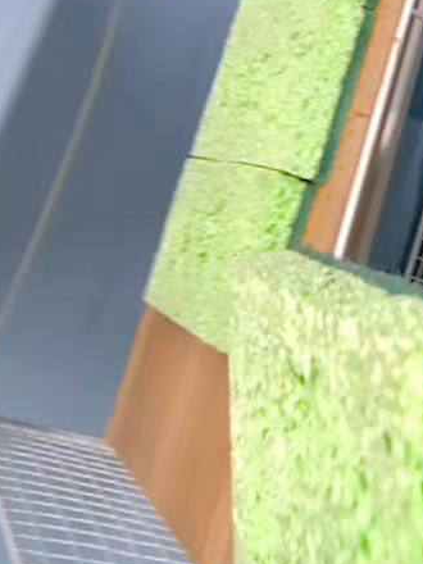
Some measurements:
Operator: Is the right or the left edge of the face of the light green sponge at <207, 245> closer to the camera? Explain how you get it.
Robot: Normal (right, down, forward): (-0.90, -0.22, -0.38)
Result: Right.
